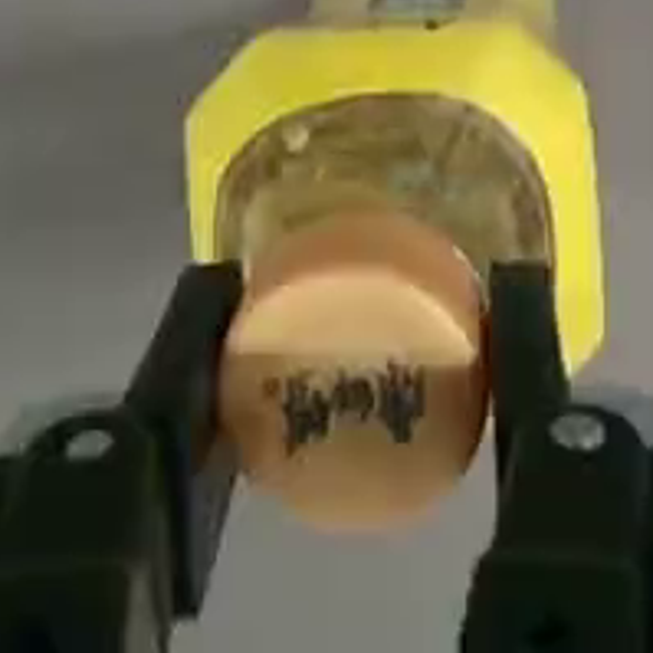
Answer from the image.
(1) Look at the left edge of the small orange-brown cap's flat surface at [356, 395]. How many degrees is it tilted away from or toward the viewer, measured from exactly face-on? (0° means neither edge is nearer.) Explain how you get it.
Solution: Normal (right, down, forward): [-0.07, 0.33, -0.94]
Result: 3 deg away
